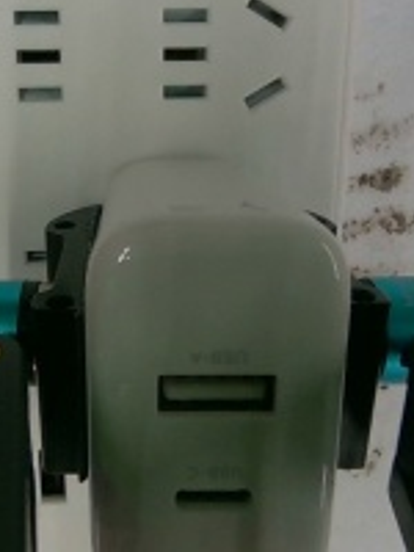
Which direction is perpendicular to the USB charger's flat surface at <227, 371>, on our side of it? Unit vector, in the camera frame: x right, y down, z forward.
x=0.15, y=0.28, z=-0.95
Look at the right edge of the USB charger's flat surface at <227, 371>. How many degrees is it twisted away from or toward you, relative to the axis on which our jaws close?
Away from me by 1°
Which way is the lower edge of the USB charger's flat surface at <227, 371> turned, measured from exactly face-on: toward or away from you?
Away from me
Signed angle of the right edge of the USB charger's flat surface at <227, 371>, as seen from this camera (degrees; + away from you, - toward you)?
11
